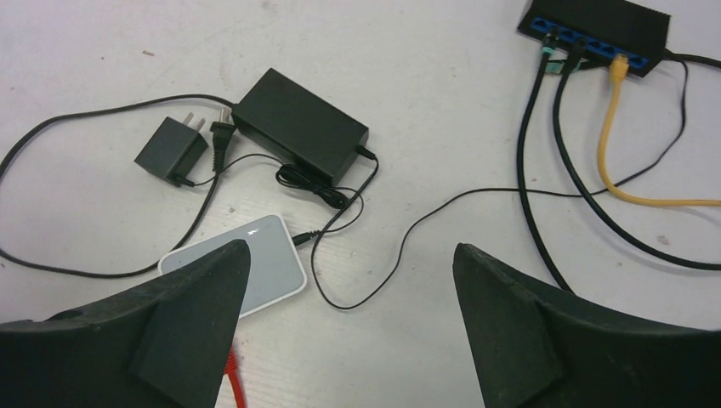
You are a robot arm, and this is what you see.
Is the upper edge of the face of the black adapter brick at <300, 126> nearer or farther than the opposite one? Farther
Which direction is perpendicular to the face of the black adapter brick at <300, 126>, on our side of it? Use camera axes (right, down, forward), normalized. x=0.08, y=-0.27, z=-0.96
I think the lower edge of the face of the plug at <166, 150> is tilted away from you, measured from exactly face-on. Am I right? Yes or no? No
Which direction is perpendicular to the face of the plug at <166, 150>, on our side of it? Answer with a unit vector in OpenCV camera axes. x=0.00, y=-0.31, z=-0.95
